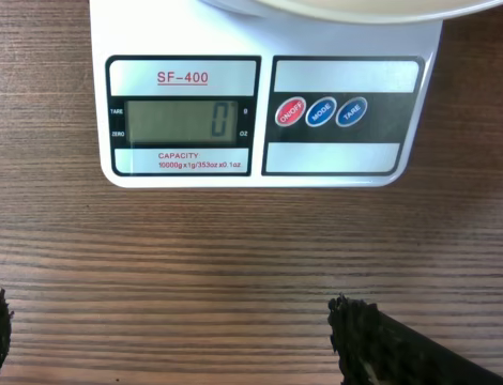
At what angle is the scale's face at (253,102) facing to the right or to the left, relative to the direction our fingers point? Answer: right by 2 degrees
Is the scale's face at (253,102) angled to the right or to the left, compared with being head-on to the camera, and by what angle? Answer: right by 13 degrees
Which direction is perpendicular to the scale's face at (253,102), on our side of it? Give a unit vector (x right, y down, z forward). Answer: (0.22, 0.37, -0.90)
